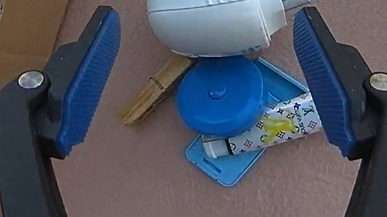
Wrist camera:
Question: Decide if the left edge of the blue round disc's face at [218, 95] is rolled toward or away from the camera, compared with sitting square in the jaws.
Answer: Away.

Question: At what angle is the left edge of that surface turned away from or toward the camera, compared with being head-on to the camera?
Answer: 18 deg away.

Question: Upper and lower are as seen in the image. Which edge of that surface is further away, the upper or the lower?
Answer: Upper.

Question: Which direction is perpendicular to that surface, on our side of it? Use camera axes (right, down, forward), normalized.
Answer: x=-0.35, y=-0.32, z=-0.88

